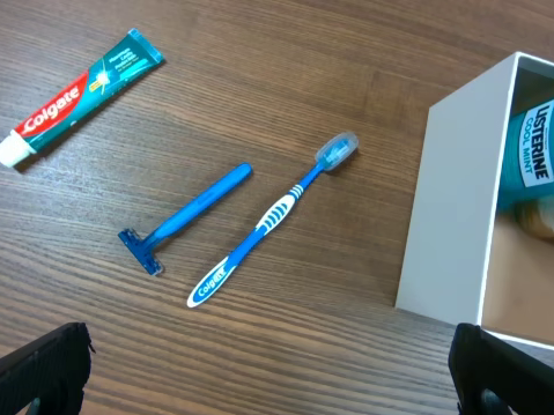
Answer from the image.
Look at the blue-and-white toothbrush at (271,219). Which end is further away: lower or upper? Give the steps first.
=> Ends: upper (352,132); lower (189,307)
Axis, lower to upper (right, down, forward): x=0.67, y=-0.71, z=0.20
Result: Upper
